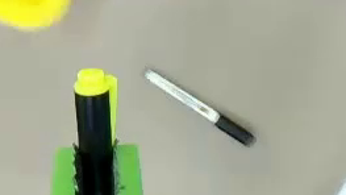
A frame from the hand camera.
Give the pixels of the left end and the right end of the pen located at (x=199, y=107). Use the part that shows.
(x=145, y=71) and (x=253, y=142)
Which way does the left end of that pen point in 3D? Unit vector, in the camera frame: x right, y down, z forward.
x=-0.83, y=-0.54, z=-0.11
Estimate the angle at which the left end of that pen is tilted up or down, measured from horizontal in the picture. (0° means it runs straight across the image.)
Up by 33 degrees
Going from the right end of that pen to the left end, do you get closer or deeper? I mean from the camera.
Closer
